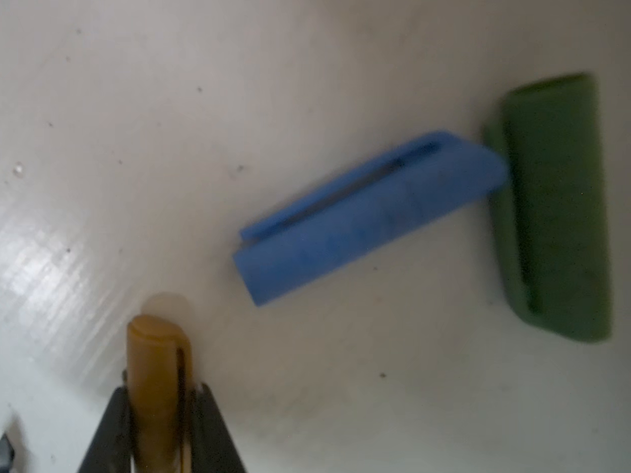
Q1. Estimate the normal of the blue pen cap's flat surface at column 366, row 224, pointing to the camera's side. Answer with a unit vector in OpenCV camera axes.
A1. x=0.35, y=0.25, z=-0.90

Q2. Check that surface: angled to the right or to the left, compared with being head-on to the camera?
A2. right

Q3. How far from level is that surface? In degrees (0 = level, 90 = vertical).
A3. 5°

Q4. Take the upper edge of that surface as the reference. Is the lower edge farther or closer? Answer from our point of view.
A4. farther

